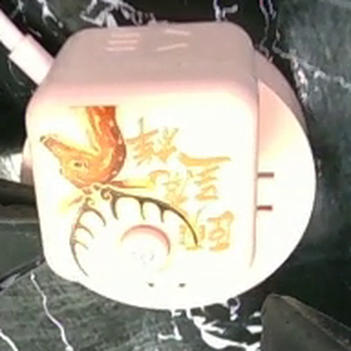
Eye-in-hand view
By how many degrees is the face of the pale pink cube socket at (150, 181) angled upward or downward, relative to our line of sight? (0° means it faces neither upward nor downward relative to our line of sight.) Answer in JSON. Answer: {"direction": "down", "degrees": 28}
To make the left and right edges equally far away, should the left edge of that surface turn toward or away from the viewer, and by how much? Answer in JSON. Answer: {"turn": "toward", "degrees": 5}
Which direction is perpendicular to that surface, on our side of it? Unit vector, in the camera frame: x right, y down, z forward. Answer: (-0.05, 0.46, -0.89)
